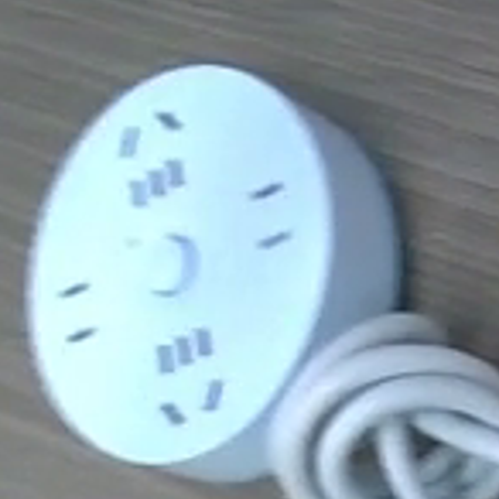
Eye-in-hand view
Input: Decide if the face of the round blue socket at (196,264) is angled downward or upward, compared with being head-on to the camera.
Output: up
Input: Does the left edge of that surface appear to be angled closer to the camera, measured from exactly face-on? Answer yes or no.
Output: no
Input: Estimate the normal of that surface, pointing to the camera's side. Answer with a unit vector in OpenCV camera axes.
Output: (-0.64, -0.27, -0.72)
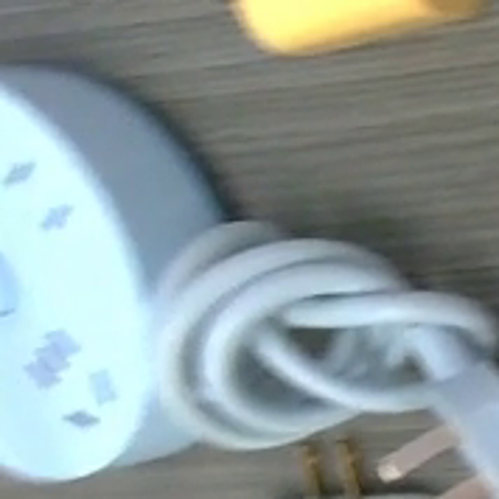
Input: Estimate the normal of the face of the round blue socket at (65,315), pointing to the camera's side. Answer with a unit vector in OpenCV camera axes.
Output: (-0.71, 0.14, -0.69)
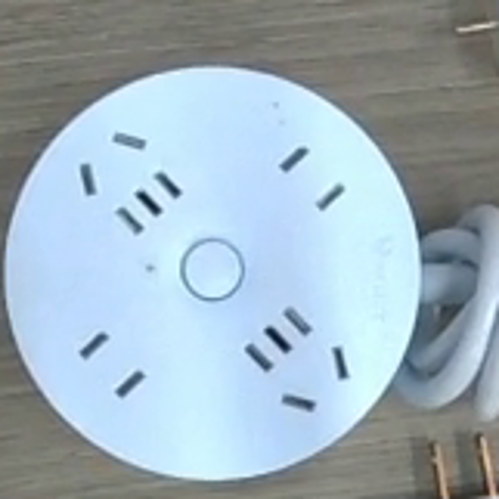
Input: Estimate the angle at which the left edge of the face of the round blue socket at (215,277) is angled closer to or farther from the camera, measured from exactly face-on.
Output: 1° closer
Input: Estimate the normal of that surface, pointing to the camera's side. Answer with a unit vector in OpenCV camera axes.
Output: (0.04, -0.13, -0.99)
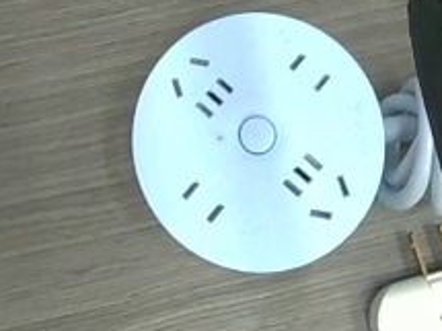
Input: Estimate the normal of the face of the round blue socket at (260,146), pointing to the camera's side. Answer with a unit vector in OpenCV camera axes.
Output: (-0.03, -0.09, -1.00)
